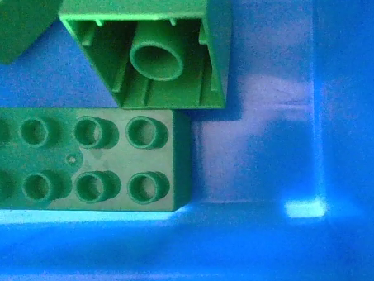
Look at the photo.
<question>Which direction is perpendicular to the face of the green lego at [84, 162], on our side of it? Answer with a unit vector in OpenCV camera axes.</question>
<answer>[-0.25, -0.10, -0.96]</answer>
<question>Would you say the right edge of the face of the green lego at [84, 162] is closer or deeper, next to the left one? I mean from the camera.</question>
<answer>Closer.</answer>
